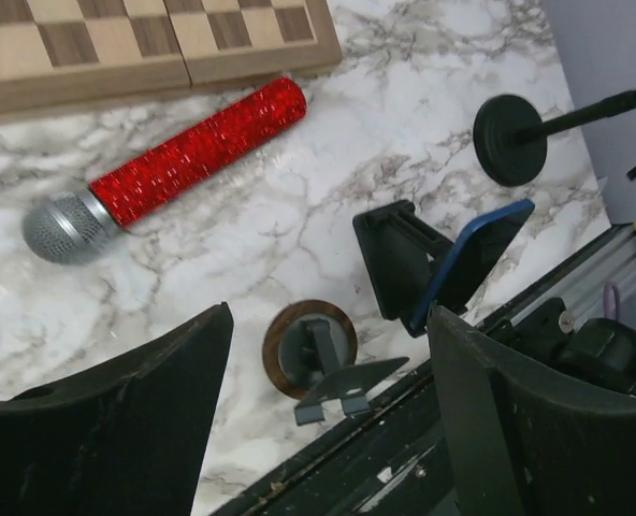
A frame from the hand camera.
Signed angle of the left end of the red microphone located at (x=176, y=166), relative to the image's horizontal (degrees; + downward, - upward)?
31

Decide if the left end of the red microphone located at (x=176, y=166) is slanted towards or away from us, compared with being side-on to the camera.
Towards.

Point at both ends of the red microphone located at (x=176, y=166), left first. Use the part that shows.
(x=34, y=252) and (x=302, y=92)

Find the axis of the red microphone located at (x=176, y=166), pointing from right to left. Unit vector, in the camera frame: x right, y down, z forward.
[-0.71, 0.59, -0.38]

